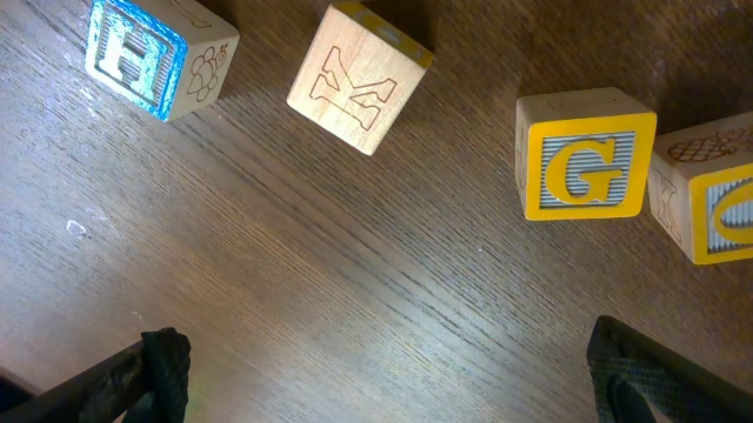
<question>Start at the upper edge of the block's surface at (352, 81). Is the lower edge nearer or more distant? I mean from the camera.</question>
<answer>More distant</answer>
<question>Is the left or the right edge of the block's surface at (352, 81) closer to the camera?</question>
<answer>Right</answer>
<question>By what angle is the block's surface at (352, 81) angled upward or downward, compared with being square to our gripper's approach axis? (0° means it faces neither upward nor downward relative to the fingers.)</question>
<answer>Down by 2°</answer>
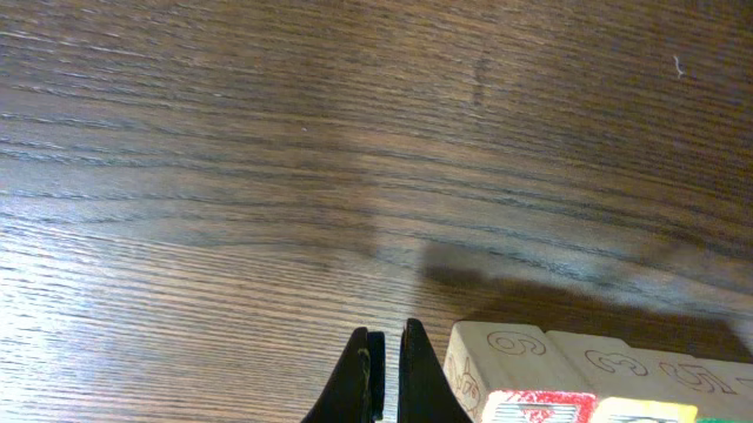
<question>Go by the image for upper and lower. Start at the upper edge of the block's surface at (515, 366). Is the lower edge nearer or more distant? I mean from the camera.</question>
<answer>Nearer</answer>
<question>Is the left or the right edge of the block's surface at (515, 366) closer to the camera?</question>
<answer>Left</answer>
